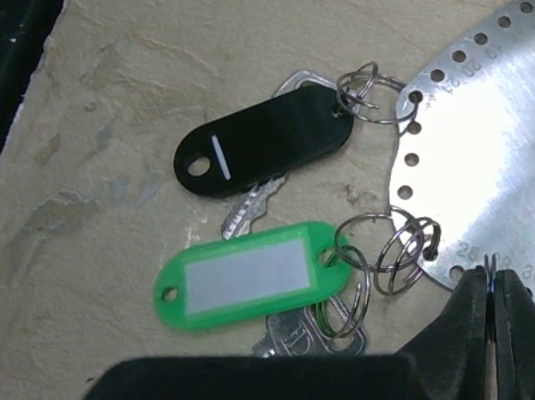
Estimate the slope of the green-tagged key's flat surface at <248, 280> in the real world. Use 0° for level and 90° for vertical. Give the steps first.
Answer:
Normal (right, down, forward): x=-0.21, y=-0.30, z=-0.93
Up: x=-0.18, y=-0.28, z=-0.94
Result: 2 deg.
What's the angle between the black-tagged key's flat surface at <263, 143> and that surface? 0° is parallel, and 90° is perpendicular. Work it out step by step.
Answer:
Normal (right, down, forward): x=-0.22, y=-0.25, z=-0.94
Other normal: x=-0.21, y=-0.30, z=-0.93
Result: 3 deg.
